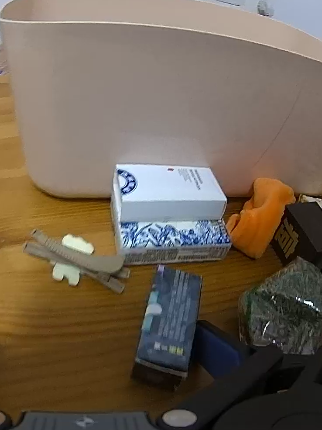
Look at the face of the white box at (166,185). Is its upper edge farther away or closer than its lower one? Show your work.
Normal (right, down, forward): (0.18, -0.70, -0.70)
Result: Farther away.
